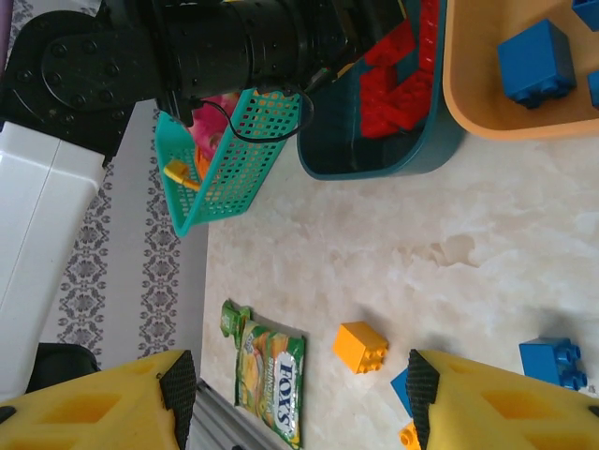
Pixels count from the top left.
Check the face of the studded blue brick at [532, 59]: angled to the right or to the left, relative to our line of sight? left
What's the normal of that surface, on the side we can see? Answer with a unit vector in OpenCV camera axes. x=-0.81, y=-0.05, z=-0.59
